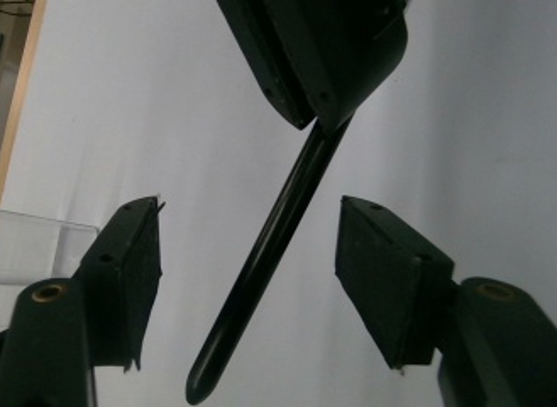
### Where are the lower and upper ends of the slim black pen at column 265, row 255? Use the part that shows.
column 190, row 404 and column 336, row 114

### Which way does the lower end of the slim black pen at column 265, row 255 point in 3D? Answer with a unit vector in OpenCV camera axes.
(-0.44, 0.90, -0.03)

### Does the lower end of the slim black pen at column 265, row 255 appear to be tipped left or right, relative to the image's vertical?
Left

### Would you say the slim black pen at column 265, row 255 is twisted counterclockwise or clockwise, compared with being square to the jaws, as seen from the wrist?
Clockwise

